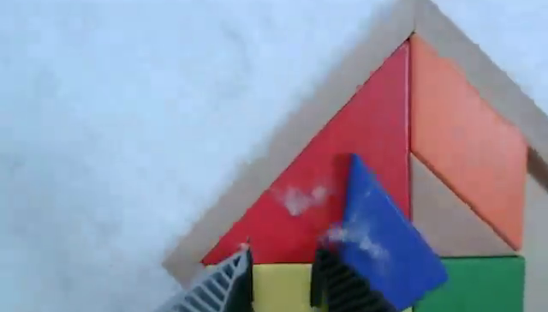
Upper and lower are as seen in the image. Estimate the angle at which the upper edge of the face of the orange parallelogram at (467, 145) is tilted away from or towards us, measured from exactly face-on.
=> 6 degrees towards
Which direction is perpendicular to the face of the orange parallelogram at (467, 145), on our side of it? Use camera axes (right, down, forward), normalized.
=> [-0.03, 0.11, -0.99]
